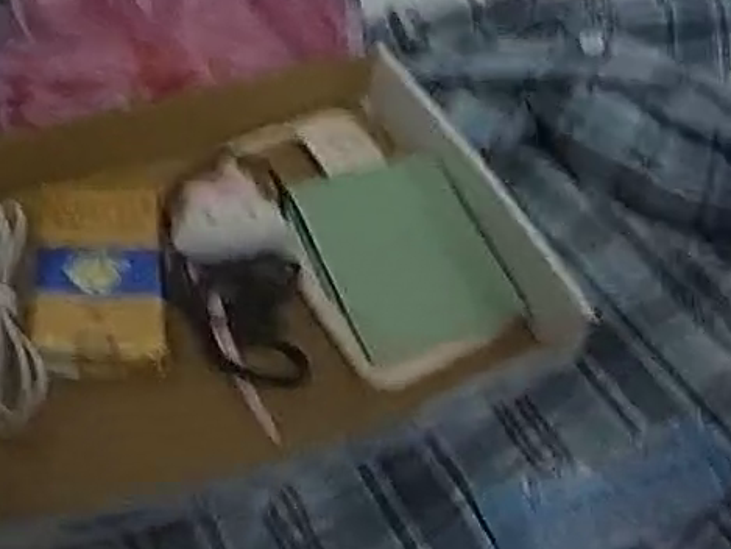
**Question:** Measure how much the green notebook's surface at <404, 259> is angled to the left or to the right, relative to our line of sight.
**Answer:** To the right by 12°.

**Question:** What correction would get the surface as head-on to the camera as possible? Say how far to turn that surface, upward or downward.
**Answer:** Turn it downward by 33°.

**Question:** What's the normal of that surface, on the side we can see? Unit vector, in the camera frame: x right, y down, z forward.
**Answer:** [0.15, -0.52, -0.84]

